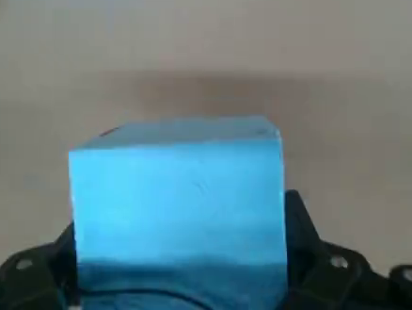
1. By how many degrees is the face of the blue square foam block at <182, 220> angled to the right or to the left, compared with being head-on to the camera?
To the left by 6°.
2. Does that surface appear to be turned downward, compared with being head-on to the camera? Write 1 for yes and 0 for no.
1
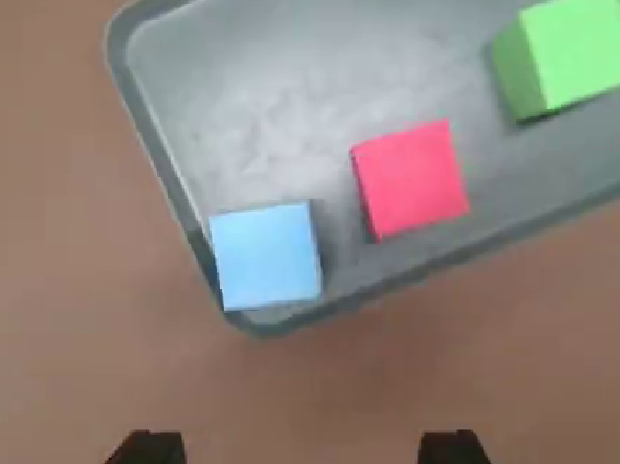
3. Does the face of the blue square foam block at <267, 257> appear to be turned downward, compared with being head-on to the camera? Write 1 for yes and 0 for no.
1
